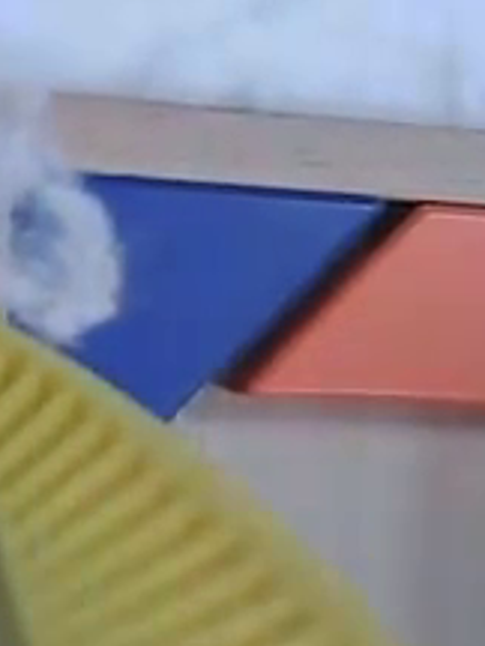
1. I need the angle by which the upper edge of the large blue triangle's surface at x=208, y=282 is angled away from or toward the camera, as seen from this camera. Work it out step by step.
Normal (right, down, forward): [0.39, 0.11, -0.91]
Result: Toward the camera by 5 degrees
